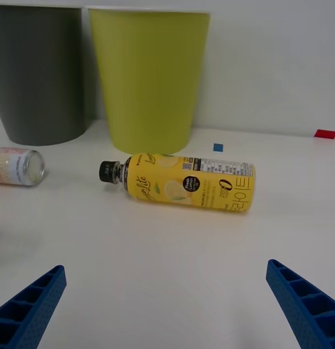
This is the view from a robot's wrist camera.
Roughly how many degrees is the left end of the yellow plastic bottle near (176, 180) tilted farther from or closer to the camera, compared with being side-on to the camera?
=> 7 degrees farther from the camera
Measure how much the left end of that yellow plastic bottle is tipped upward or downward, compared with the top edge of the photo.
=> 7 degrees upward
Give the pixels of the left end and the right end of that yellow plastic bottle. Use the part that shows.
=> (99, 171) and (254, 189)
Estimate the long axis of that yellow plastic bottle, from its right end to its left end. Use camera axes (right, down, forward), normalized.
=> [-0.98, -0.11, 0.15]
